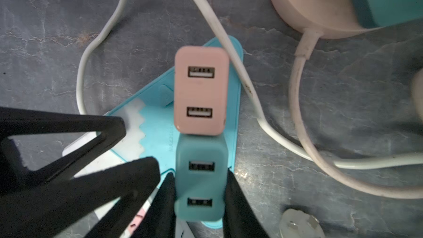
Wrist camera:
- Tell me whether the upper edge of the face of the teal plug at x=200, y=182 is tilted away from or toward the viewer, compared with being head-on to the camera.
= Toward.
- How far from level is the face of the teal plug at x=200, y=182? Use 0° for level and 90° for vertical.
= 12 deg.
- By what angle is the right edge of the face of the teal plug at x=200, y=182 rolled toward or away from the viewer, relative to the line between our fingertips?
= 4 deg toward.
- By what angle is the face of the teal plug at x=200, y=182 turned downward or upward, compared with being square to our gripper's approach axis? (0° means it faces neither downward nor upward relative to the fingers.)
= 22 deg up.
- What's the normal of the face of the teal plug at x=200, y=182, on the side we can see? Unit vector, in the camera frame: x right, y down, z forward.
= (0.03, 0.22, -0.98)
